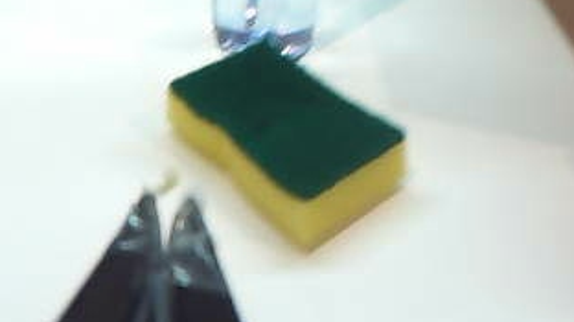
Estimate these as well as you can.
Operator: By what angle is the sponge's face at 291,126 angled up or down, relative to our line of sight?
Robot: up by 50 degrees
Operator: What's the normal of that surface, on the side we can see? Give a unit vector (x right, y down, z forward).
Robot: (0.05, -0.74, -0.67)
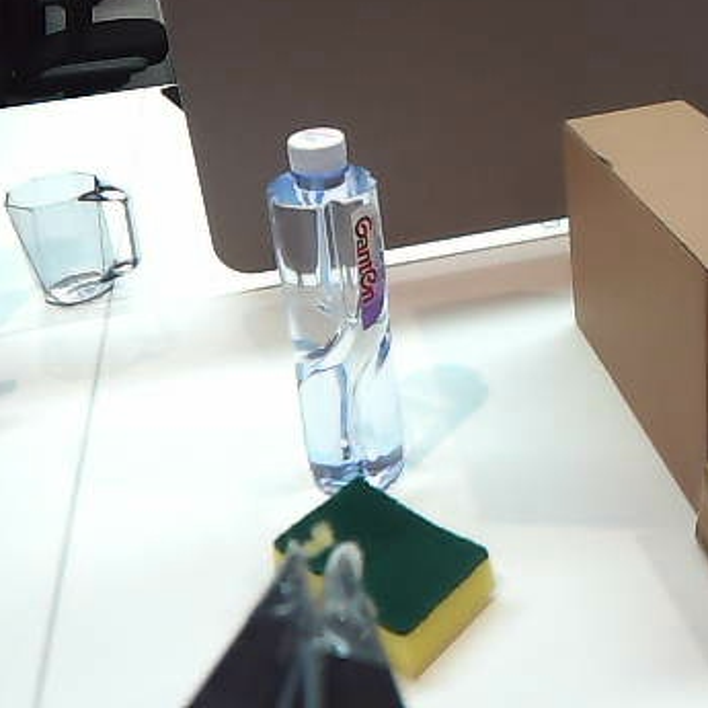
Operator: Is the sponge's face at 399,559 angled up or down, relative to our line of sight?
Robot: up
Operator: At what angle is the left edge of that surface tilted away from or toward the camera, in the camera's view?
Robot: away from the camera by 8 degrees
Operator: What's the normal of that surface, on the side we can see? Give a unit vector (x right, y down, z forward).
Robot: (-0.12, -0.83, -0.54)
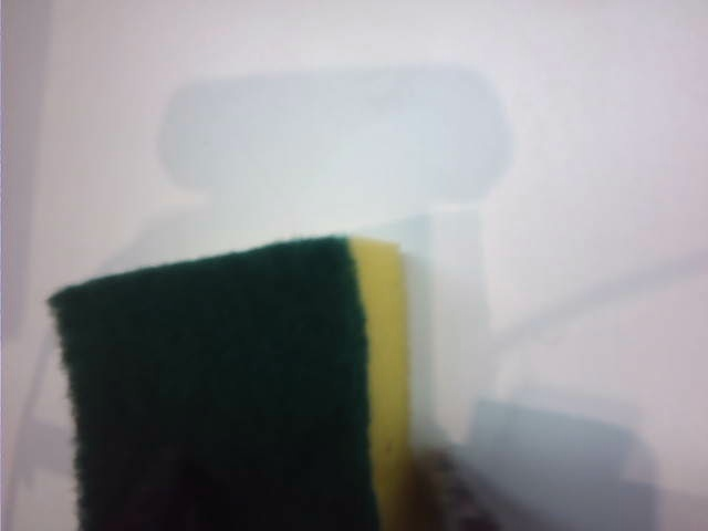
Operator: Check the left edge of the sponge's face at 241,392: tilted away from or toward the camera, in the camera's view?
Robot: away from the camera
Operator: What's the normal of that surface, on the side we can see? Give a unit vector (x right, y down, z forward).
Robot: (-0.37, 0.00, -0.93)
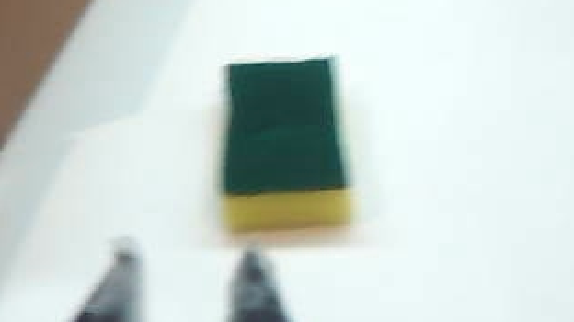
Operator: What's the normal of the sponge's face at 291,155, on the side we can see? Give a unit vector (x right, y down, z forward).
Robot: (-0.09, -0.68, -0.73)
